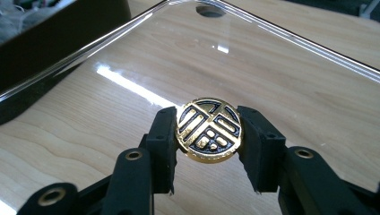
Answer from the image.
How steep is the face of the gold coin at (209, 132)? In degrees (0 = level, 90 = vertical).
4 degrees
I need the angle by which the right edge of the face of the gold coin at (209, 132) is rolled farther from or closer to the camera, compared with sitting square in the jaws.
closer by 3 degrees
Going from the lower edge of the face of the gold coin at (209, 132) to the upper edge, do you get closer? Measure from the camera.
no
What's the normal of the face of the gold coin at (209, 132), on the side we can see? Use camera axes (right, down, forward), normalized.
(-0.05, -0.53, -0.85)
